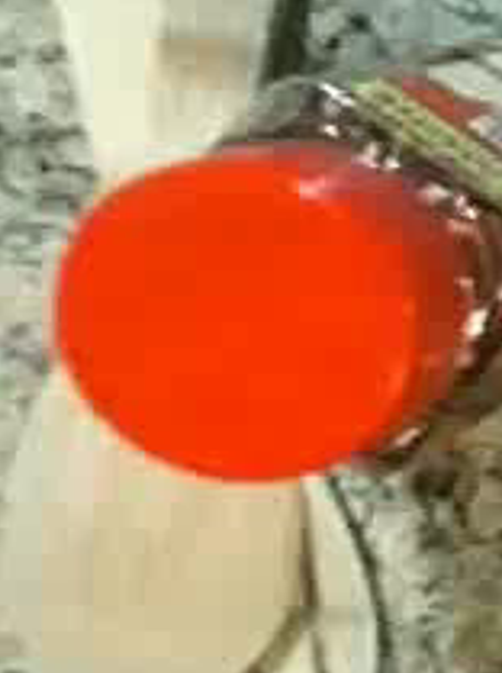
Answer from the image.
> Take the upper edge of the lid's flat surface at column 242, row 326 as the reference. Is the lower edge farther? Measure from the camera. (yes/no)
Yes
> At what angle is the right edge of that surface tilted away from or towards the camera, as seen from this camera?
20° towards
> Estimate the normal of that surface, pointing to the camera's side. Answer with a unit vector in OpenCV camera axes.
[-0.34, 0.20, -0.92]
